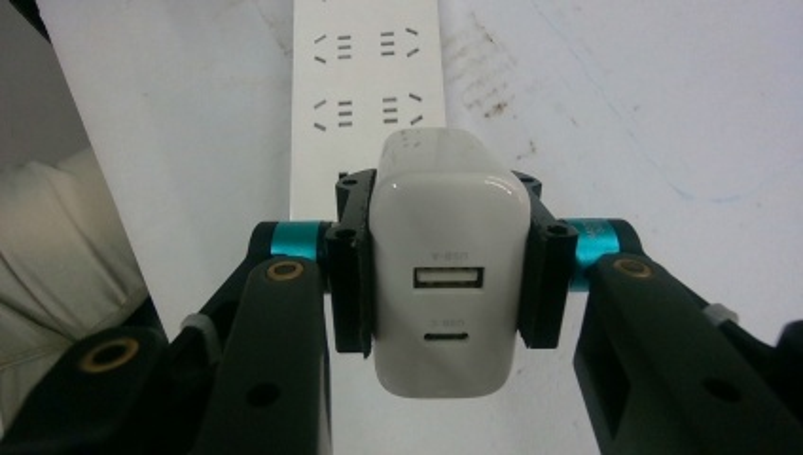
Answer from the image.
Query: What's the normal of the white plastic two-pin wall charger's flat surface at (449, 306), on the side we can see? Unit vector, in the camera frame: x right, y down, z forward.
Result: x=0.00, y=0.36, z=-0.93
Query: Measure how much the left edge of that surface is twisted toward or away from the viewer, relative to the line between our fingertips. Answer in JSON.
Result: {"direction": "none", "degrees": 0}
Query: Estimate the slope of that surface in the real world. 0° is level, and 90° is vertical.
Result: 33°
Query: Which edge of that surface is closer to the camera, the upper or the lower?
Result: the upper edge
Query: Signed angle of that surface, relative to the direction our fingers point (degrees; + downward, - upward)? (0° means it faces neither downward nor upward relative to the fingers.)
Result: 3
